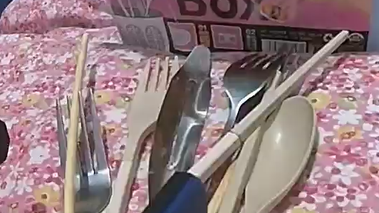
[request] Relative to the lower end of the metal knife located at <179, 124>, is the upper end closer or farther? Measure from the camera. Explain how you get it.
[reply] Ends: upper <206, 47>; lower <157, 201>
Axis, lower to upper (right, down, forward): (0.24, -0.68, 0.69)
Result: farther
